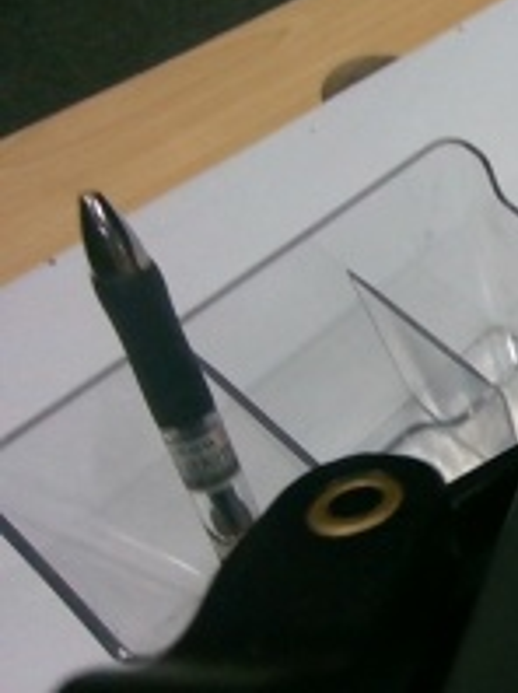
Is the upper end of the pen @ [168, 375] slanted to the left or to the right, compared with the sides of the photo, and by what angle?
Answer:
left by 24 degrees
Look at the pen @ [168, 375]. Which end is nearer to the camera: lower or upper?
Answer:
upper
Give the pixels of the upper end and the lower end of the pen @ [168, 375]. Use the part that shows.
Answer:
[89, 193] and [243, 546]
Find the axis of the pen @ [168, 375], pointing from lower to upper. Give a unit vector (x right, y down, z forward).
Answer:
[-0.28, -0.85, -0.46]
